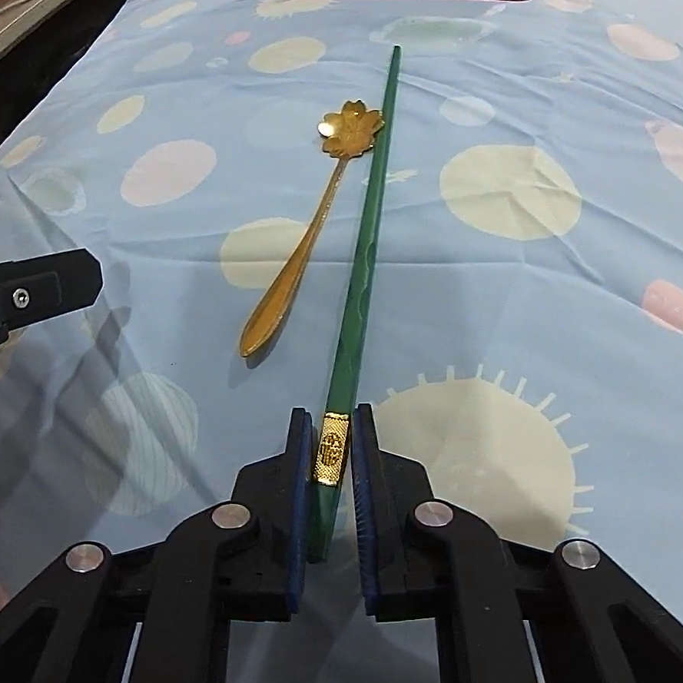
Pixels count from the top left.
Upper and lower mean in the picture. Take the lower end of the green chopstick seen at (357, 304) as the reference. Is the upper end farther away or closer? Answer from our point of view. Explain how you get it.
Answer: Ends: upper (397, 46); lower (312, 562)
Axis, lower to upper (right, down, forward): (0.16, -0.88, 0.46)
Result: farther away
